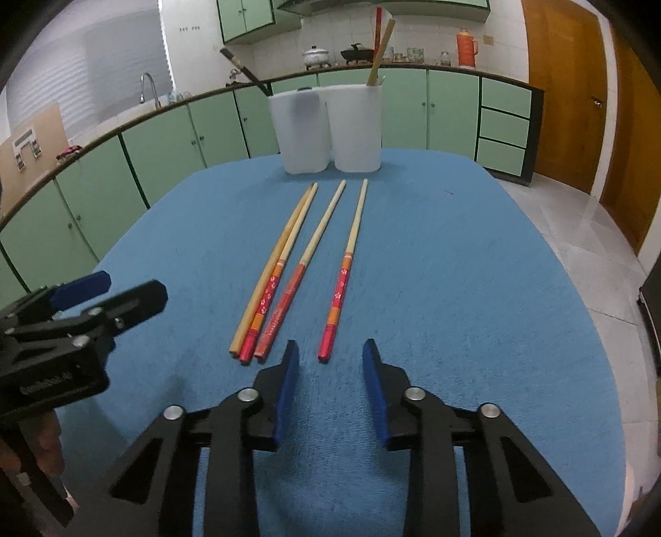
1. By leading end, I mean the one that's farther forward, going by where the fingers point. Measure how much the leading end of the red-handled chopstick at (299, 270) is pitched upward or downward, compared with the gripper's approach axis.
up by 31°
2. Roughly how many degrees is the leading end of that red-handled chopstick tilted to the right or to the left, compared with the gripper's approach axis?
right by 16°
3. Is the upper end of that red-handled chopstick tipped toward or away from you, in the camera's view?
away
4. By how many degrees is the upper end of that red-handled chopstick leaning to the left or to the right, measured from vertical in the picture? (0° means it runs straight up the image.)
right by 26°
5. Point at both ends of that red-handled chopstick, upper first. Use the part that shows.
(345, 181) and (257, 361)
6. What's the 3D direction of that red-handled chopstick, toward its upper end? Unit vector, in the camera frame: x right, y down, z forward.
[0.24, -0.66, 0.71]
